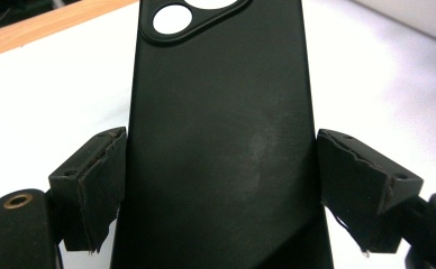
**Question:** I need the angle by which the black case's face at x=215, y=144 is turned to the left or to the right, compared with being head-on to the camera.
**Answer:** 3° left

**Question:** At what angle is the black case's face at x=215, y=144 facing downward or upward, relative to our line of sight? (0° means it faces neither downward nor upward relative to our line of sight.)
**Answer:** 13° up

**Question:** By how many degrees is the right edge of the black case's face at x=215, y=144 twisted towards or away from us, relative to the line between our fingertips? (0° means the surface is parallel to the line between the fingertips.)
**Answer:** 6° towards

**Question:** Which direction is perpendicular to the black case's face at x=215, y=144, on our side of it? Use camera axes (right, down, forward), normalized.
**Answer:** x=-0.03, y=-0.26, z=-0.96

